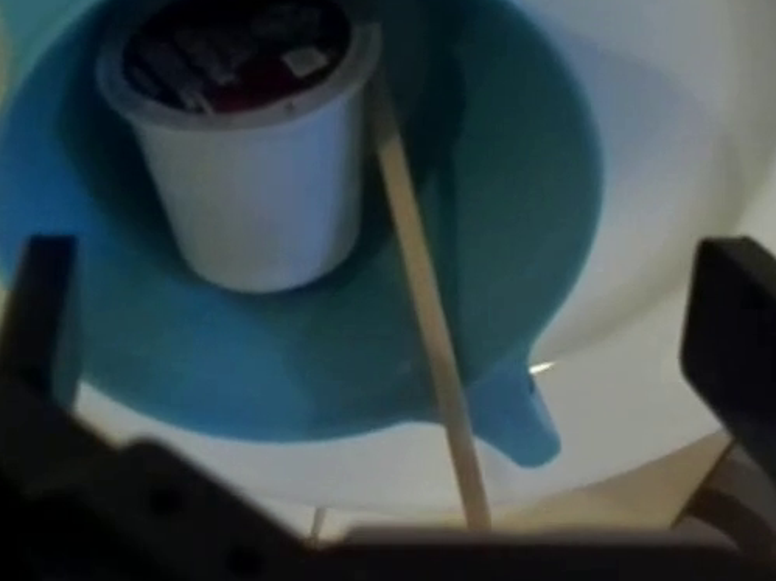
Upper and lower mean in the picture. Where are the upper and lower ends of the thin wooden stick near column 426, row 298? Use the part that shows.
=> column 373, row 79 and column 482, row 532
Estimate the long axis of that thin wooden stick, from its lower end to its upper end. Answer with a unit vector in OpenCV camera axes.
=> (-0.21, -0.98, 0.04)
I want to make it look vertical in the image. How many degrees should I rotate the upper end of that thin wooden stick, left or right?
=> Turn it right by 13°.
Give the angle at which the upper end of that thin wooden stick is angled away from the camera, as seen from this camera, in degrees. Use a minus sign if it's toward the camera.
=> 2
